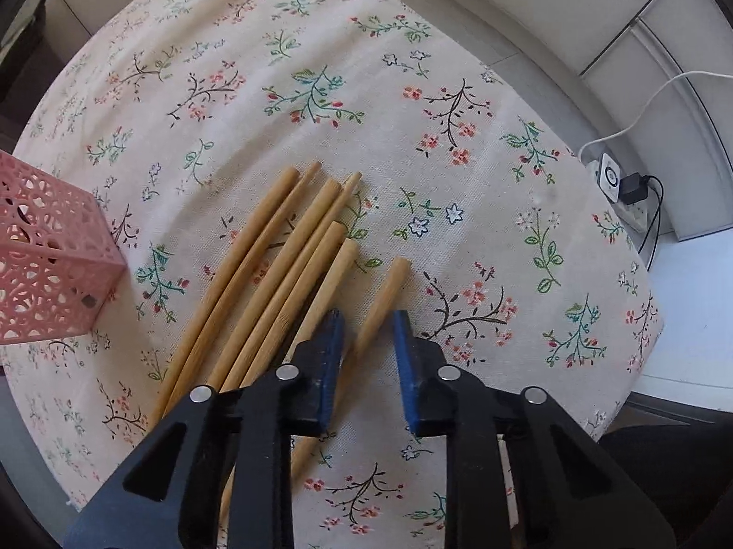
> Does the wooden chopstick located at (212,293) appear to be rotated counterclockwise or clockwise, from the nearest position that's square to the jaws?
Clockwise
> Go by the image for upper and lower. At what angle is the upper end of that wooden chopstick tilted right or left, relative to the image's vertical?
Right by 29 deg
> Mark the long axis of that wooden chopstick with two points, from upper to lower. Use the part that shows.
(295,168) and (151,427)
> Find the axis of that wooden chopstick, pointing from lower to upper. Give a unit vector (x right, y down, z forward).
[0.53, -0.84, 0.08]
